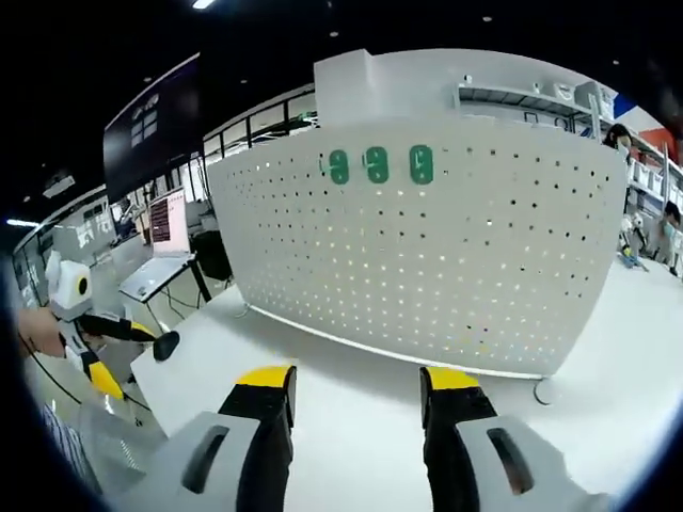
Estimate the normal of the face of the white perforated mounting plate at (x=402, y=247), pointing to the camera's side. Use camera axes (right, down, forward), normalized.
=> [-0.49, 0.41, -0.77]
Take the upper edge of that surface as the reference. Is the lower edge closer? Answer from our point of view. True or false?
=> false
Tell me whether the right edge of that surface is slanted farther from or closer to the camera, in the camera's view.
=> closer
